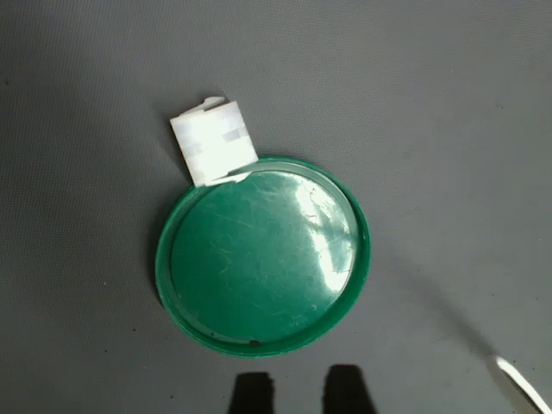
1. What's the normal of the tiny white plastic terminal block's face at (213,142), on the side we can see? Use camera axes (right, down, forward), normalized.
[0.16, 0.25, -0.95]
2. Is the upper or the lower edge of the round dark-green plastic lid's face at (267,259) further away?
Lower.
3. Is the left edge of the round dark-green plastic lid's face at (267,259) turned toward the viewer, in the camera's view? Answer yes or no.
Yes.
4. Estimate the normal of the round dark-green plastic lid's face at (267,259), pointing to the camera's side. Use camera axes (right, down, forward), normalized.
[0.18, 0.27, -0.94]
